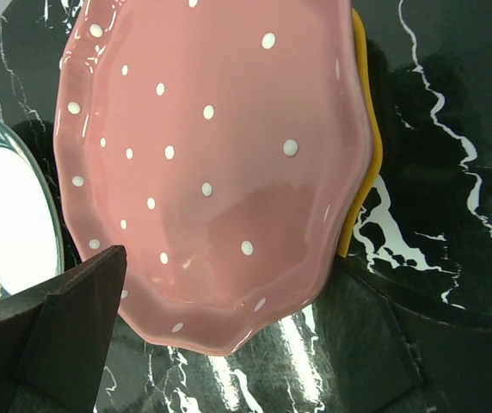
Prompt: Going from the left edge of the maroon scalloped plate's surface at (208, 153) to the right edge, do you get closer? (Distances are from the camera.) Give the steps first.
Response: Normal (right, down, forward): x=-0.56, y=0.11, z=-0.82
Result: Yep

